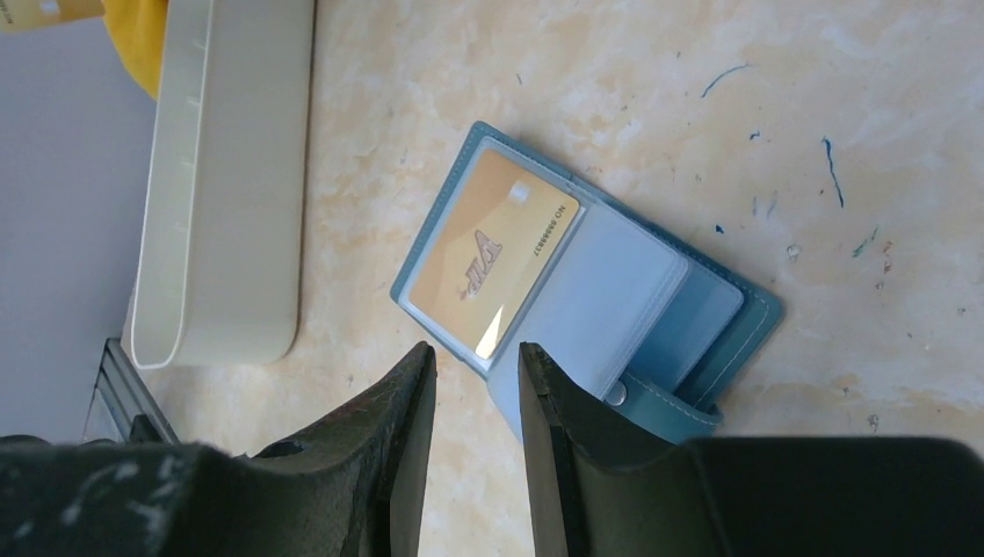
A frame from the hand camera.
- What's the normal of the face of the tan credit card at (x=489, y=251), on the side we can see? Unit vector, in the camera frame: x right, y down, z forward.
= [-0.44, 0.02, -0.90]
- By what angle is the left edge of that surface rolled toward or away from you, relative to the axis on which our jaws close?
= 27 deg away
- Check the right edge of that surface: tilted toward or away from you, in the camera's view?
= Toward
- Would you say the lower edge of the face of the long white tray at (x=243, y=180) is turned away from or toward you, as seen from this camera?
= Toward
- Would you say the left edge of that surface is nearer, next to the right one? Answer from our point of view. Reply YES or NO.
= YES
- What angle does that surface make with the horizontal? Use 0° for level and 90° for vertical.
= 84 deg
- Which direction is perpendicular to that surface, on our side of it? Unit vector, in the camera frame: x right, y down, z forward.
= [0.83, -0.12, -0.55]
